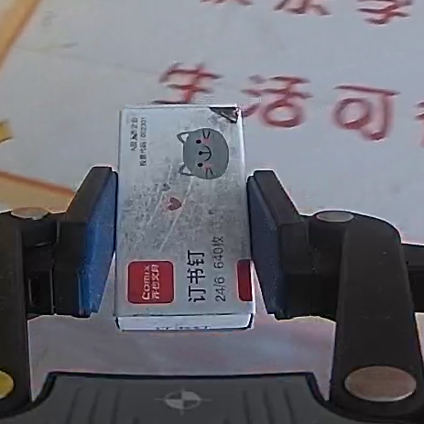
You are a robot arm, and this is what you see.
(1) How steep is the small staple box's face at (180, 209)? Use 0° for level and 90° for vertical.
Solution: 8°.
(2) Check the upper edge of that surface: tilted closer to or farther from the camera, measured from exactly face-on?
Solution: Farther from the camera.
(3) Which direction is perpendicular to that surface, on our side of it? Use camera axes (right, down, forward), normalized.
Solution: (0.01, -0.40, -0.92)
